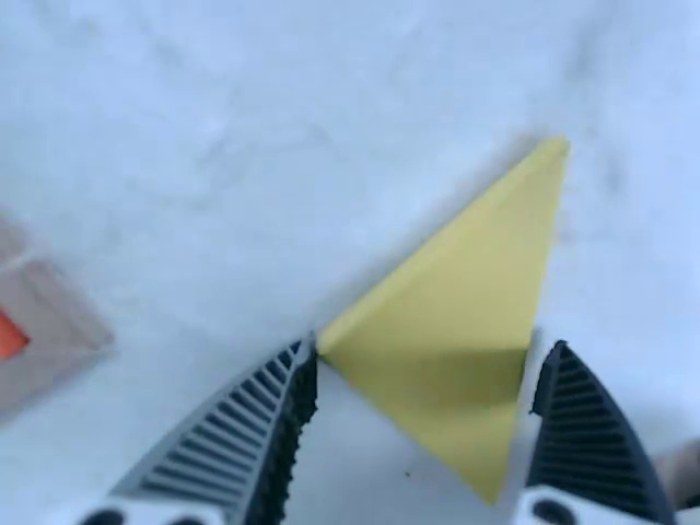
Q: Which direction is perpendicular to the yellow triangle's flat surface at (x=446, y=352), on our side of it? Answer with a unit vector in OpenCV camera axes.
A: (-0.01, 0.35, -0.94)
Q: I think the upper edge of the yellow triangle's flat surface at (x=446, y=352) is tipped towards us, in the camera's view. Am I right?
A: yes
